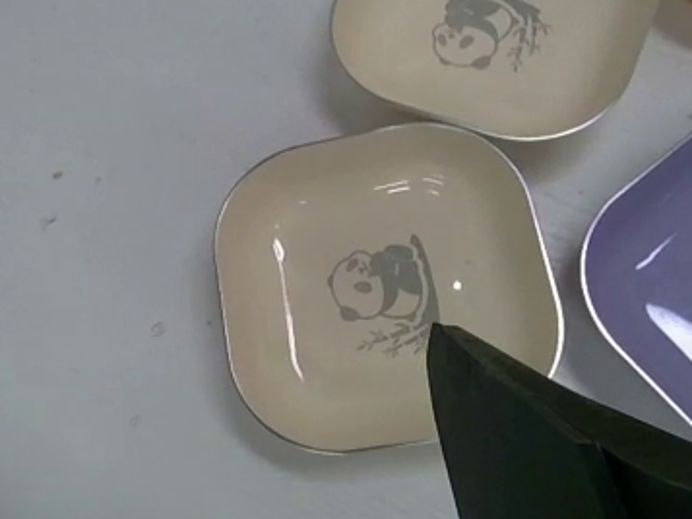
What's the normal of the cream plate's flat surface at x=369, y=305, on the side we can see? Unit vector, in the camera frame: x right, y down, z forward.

[-0.06, -0.29, -0.96]

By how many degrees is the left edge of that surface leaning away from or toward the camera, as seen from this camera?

2 degrees away from the camera

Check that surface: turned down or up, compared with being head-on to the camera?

up

